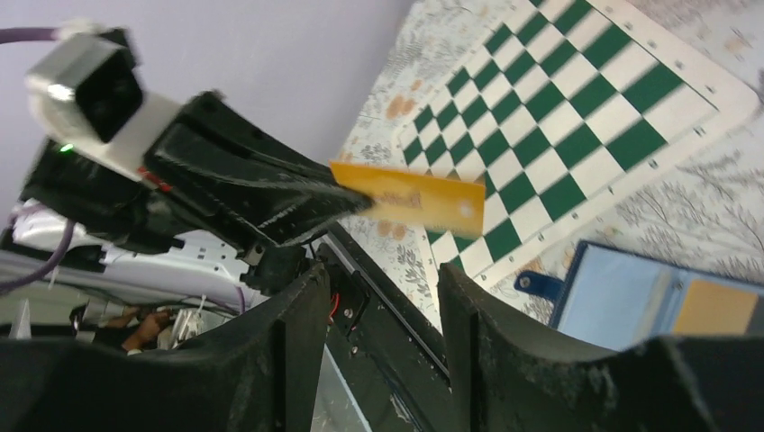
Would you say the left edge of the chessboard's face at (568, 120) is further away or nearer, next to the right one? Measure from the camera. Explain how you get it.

Normal (right, down, forward): (-0.77, -0.31, -0.55)
Result: Further away.

